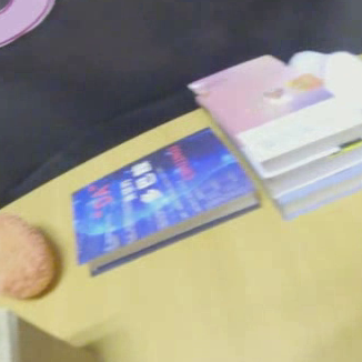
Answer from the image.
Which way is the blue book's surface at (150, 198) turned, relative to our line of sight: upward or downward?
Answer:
Up.
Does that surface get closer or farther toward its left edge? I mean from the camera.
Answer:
Farther.
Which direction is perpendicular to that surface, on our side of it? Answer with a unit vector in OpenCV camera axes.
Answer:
x=-0.39, y=-0.66, z=-0.64
